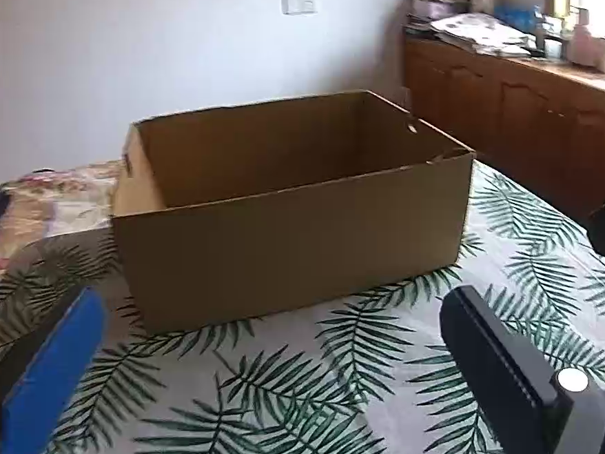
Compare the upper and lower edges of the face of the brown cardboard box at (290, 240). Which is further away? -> Lower.
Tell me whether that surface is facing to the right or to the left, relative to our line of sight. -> Right.
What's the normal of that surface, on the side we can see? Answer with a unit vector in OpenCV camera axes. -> (0.30, 0.54, -0.79)
